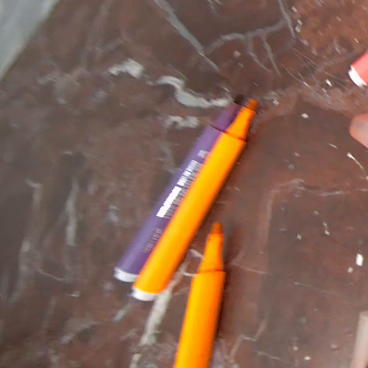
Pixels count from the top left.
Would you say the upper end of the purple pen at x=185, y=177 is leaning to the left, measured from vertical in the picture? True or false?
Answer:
false
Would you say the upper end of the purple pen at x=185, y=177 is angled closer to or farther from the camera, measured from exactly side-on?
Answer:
closer
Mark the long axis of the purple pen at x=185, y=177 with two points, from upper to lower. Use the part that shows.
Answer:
x=237, y=95 and x=118, y=280
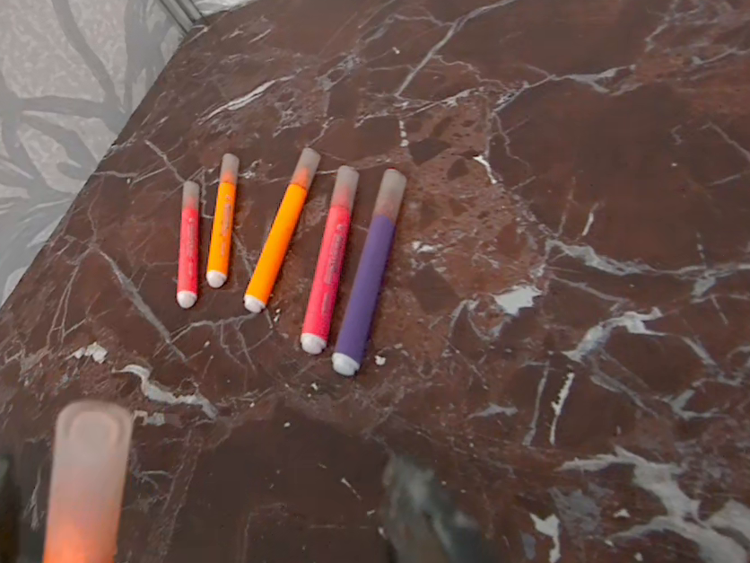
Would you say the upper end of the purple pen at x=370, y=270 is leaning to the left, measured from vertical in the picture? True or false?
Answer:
false
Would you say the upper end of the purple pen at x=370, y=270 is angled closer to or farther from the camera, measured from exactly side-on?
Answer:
farther
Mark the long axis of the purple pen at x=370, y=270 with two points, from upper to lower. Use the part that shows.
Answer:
x=397, y=170 and x=343, y=374
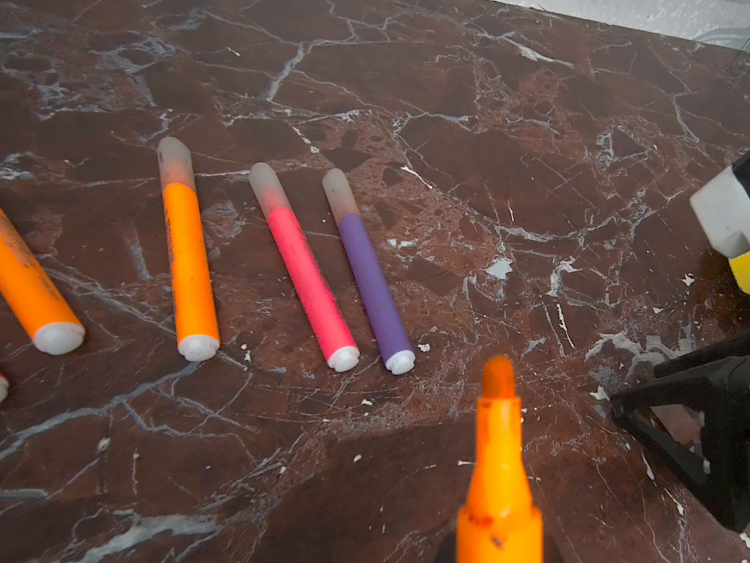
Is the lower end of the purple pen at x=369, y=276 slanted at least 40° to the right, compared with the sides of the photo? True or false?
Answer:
false
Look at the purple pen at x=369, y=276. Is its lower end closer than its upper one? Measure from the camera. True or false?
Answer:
true
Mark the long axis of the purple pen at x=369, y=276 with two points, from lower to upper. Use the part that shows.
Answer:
x=404, y=373 and x=330, y=169
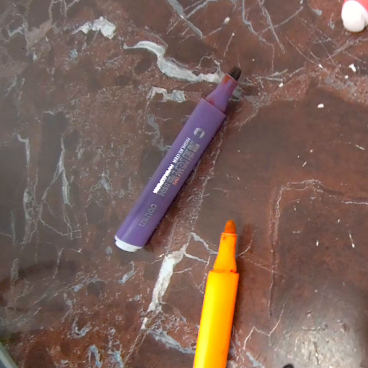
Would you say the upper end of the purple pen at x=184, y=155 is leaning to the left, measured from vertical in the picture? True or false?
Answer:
false
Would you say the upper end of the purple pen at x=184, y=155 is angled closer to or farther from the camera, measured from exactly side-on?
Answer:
closer
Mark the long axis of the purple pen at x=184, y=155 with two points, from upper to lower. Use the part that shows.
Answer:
x=238, y=67 and x=125, y=251
